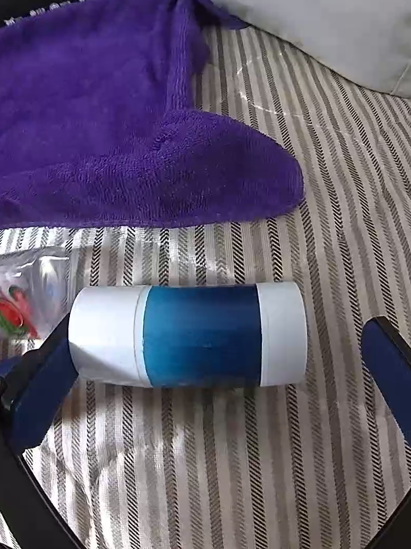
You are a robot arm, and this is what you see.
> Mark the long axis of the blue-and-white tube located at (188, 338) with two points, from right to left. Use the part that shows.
(306, 327) and (69, 339)
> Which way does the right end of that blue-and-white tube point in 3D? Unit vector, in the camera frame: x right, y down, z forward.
(1.00, -0.08, -0.06)
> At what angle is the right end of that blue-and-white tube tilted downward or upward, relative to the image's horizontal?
3 degrees up.
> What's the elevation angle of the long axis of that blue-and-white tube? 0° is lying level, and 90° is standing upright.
1 degree.
